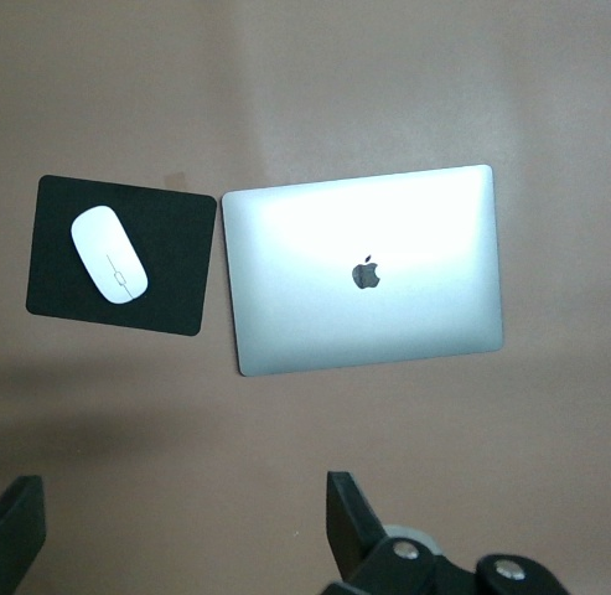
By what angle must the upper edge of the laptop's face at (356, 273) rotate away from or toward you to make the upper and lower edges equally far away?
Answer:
turn it away from me by 1 degree
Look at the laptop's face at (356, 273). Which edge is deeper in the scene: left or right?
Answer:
right
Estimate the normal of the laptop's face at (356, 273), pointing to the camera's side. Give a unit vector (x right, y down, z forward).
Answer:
x=0.16, y=0.06, z=-0.99
